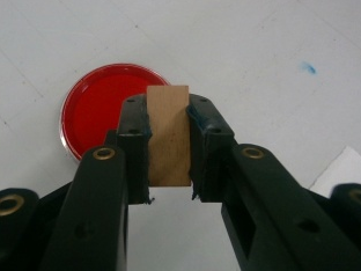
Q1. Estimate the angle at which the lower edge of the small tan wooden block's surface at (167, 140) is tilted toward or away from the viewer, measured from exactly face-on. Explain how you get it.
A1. Normal (right, down, forward): (0.11, 0.00, -0.99)
Result: away from the viewer by 1 degree

